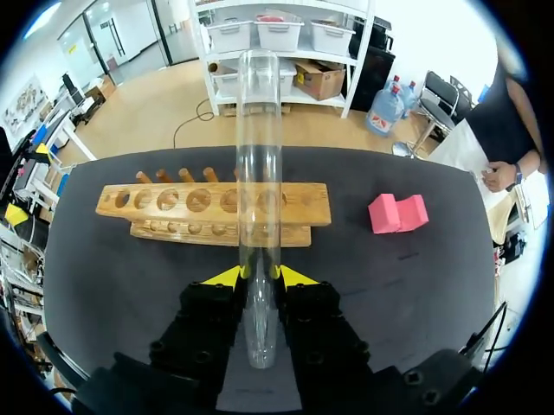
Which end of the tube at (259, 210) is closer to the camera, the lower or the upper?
The upper end
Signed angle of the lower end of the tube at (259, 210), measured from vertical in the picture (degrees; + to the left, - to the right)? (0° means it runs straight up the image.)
-1
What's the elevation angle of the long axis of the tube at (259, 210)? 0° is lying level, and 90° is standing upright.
30 degrees
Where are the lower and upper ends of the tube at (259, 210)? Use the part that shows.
(262, 368) and (259, 50)
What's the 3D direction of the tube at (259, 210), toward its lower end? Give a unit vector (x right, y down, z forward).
x=0.00, y=0.99, z=0.12
